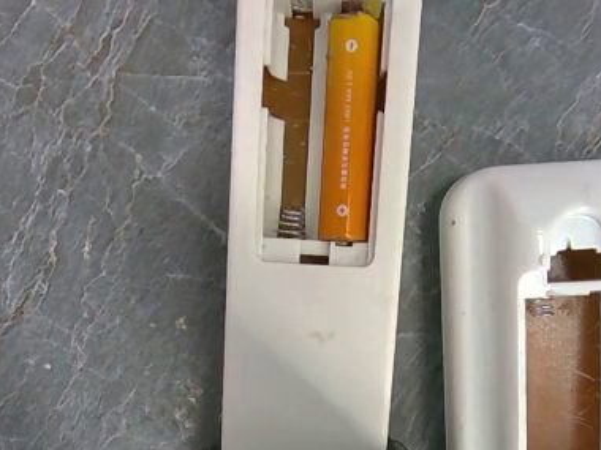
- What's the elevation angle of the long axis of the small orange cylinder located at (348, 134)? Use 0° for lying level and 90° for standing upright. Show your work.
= Ends: lower (341, 241); upper (357, 12)
Axis, upper to lower (right, down, forward): (-0.06, 1.00, -0.07)
Up: (0.00, -0.08, -1.00)
Result: 0 degrees.
